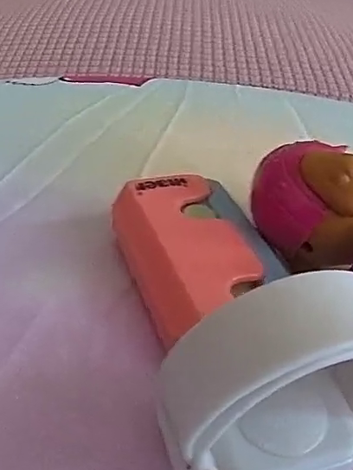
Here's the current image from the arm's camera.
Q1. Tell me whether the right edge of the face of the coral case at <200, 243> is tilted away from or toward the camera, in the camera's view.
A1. Away from the camera.

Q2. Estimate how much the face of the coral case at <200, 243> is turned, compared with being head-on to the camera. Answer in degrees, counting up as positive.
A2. 52

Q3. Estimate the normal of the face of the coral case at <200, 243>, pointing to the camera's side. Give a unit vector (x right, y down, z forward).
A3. (0.09, -0.79, -0.61)

